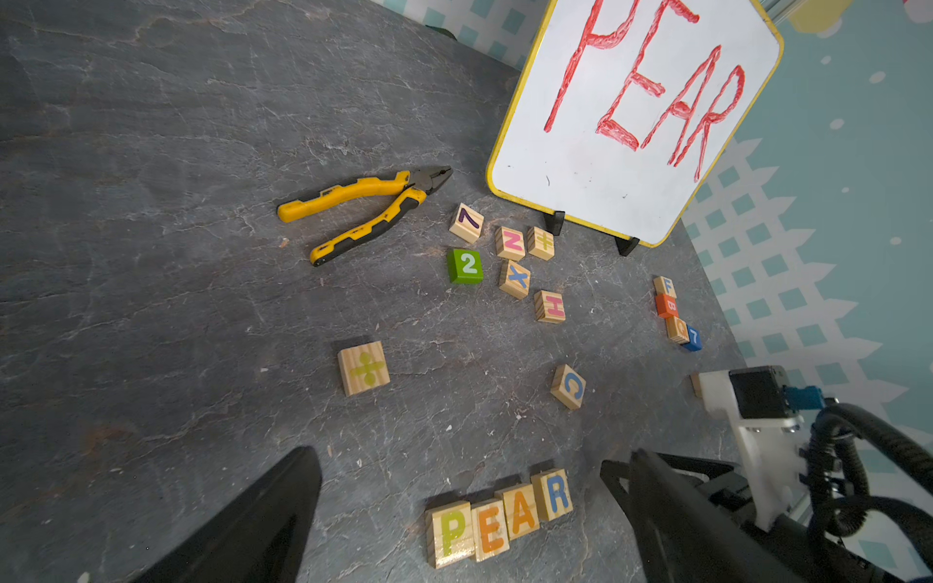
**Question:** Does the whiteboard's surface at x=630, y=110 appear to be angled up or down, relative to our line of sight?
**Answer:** Down.

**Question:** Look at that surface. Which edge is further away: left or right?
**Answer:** The right edge.

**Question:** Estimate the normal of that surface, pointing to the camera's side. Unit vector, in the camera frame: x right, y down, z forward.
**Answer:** x=0.38, y=0.54, z=-0.75

